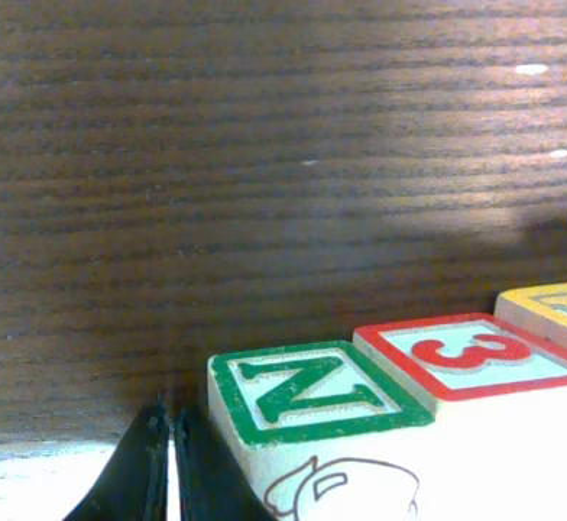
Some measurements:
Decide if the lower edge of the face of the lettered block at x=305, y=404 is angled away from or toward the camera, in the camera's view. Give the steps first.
Normal (right, down, forward): x=0.04, y=-0.94, z=-0.33
Result: Toward
